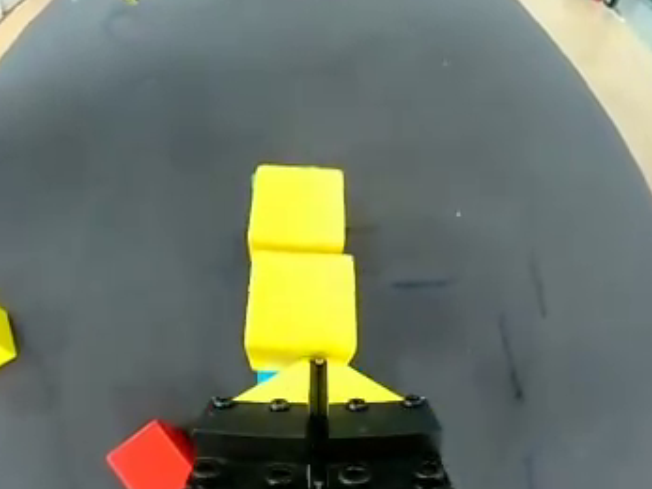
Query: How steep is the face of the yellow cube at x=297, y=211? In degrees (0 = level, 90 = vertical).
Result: 2 deg.
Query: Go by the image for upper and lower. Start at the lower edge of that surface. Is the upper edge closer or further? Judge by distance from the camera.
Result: Further.
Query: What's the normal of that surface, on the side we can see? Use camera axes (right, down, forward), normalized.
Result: (0.05, -0.49, -0.87)
